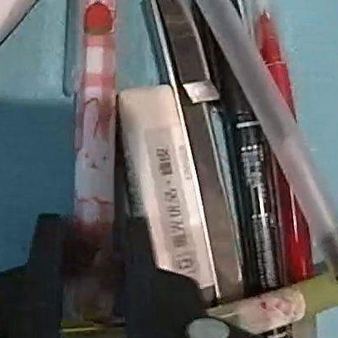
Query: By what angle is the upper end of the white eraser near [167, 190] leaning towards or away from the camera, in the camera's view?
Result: 5° away
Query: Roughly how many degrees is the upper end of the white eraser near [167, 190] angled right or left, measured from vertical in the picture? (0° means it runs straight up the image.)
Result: 15° left
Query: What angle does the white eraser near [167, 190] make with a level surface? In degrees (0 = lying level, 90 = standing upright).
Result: 6°
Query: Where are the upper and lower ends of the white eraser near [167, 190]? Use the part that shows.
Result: [139, 85] and [194, 295]
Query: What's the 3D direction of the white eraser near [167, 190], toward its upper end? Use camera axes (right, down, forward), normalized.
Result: [-0.26, -0.96, 0.12]
